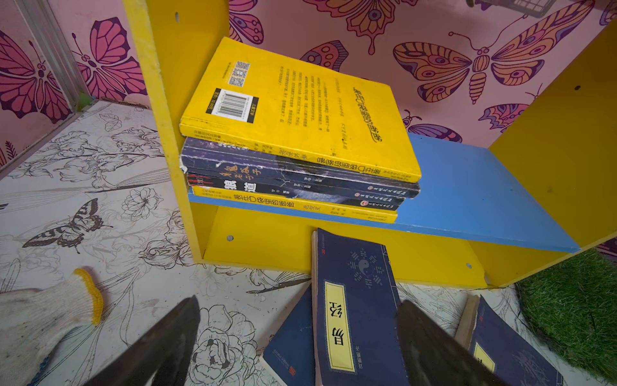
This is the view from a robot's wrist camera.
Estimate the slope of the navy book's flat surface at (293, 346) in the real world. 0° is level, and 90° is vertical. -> 6 deg
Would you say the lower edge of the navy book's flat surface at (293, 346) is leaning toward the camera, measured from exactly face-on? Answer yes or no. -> Yes
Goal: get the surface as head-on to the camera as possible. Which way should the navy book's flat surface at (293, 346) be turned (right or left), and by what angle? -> Turn it 14 deg left
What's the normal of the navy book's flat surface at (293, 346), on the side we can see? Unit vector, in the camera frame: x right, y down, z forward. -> x=0.28, y=-0.73, z=-0.62
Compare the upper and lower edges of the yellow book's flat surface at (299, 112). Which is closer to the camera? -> Lower
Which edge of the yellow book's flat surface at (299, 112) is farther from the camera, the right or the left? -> Right
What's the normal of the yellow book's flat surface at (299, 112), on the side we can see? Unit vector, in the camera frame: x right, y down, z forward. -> x=0.27, y=-0.55, z=-0.79
